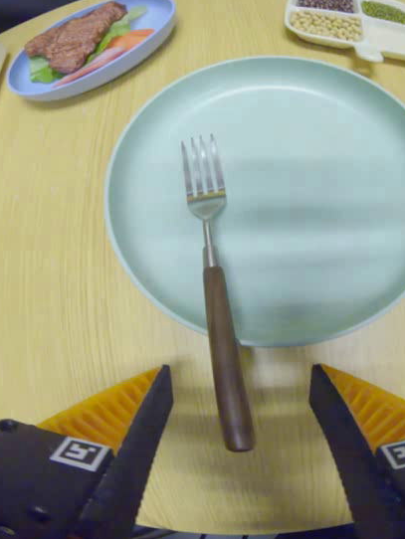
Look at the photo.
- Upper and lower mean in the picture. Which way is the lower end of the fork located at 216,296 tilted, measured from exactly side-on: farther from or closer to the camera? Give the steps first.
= Ends: lower 242,451; upper 200,136
Axis, upper to lower (right, down, forward): [0.07, 0.87, -0.49]
Result: Closer
